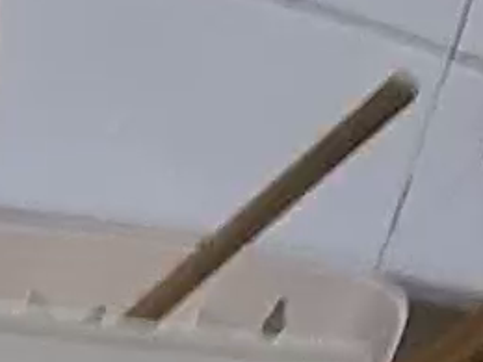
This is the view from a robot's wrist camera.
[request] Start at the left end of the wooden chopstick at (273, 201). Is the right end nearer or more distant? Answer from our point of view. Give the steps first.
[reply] Ends: right (412, 80); left (134, 324)
Axis, left to right (right, down, forward): x=0.70, y=-0.64, z=-0.30
Result: nearer
